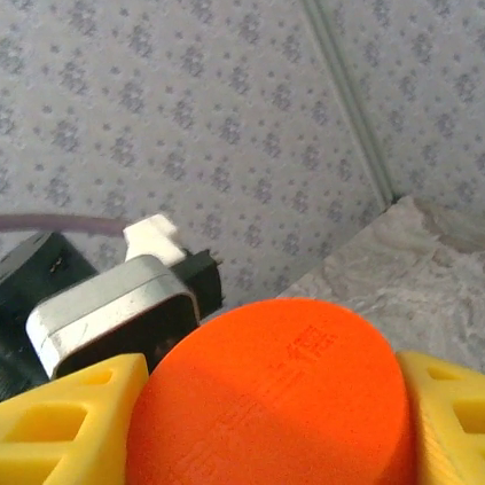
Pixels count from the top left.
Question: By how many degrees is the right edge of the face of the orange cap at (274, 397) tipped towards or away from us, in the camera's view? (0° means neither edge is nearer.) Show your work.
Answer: Normal (right, down, forward): (-0.14, -0.78, -0.61)
Result: towards by 6 deg

